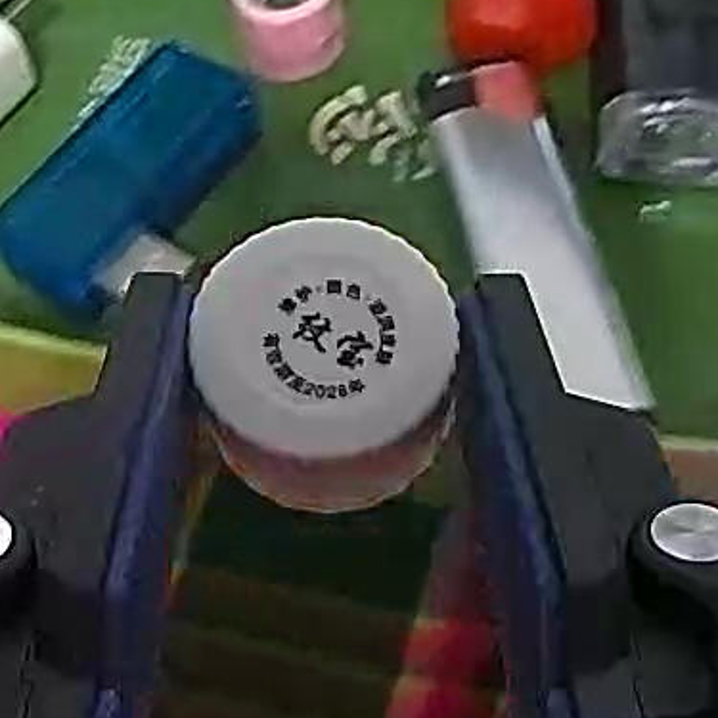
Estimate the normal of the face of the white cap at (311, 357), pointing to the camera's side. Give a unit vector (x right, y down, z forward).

[-0.05, -0.24, -0.97]

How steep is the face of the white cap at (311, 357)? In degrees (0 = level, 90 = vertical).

15 degrees.

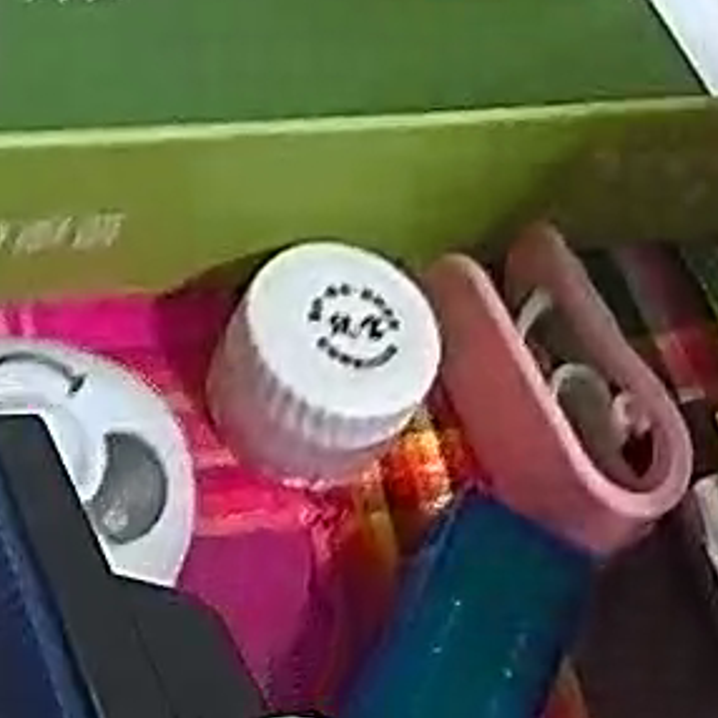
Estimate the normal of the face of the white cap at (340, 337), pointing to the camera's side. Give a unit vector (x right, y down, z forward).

[0.35, -0.52, -0.78]

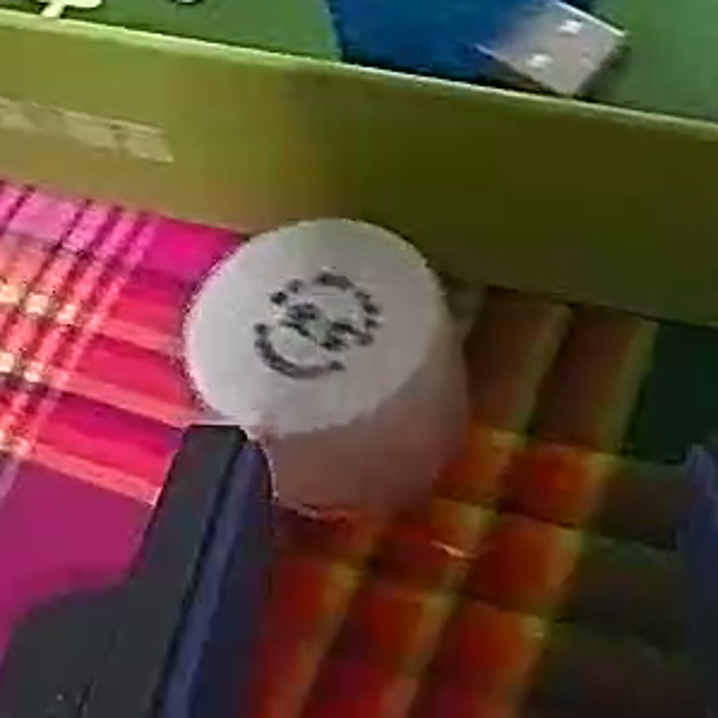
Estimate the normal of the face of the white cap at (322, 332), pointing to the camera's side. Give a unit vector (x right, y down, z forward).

[-0.23, -0.49, -0.84]

